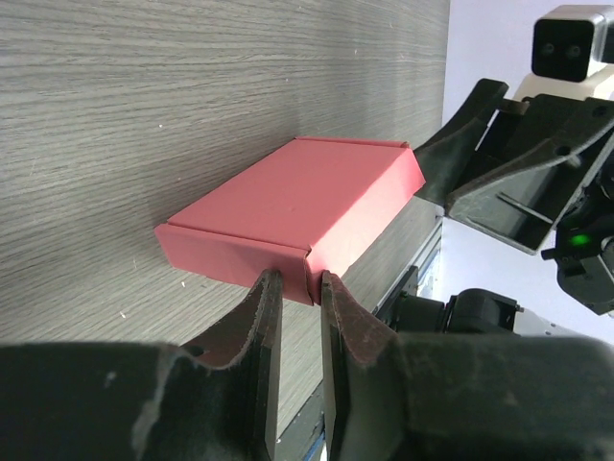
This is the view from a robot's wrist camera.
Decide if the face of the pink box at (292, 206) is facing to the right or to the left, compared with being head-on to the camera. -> Left
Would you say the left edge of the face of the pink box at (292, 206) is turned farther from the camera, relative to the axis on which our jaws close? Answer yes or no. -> Yes
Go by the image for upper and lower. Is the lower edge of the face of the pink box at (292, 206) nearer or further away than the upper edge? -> Nearer
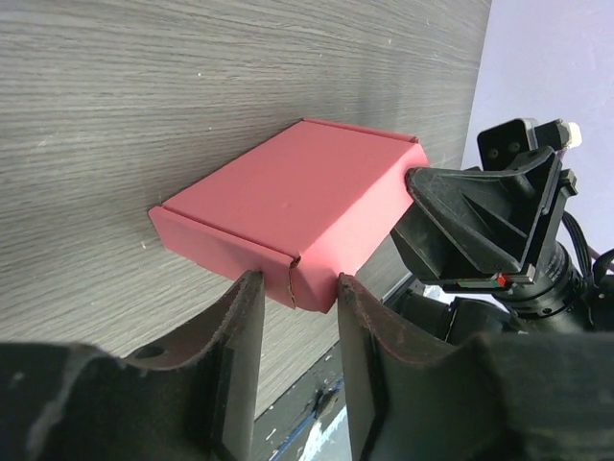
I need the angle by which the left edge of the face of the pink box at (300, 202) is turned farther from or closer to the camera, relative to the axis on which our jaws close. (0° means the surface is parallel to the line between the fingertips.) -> Farther by 5°
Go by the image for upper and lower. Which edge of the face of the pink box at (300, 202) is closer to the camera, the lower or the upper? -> Lower
